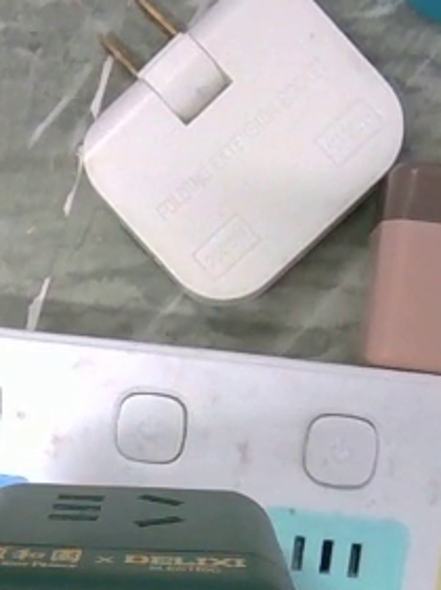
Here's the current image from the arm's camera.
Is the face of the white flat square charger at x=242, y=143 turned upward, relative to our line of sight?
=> Yep
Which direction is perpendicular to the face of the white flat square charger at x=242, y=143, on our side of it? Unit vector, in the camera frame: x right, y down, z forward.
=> x=-0.01, y=-0.13, z=-0.99
